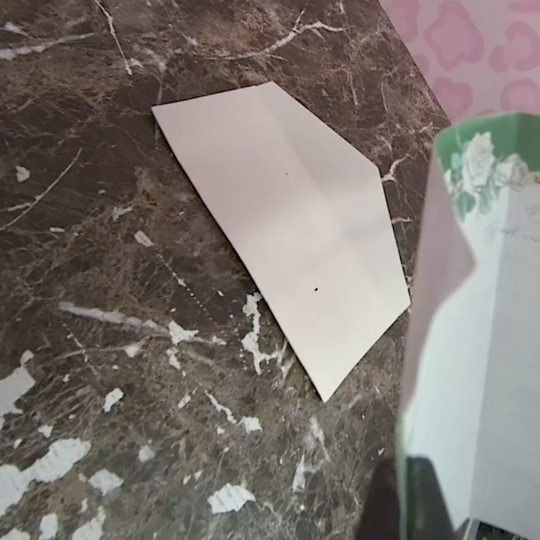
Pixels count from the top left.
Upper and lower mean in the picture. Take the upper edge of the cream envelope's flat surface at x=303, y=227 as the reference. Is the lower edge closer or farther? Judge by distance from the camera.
Closer

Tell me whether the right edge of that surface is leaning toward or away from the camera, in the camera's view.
Away

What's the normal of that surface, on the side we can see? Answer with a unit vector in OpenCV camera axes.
[0.58, -0.35, -0.74]

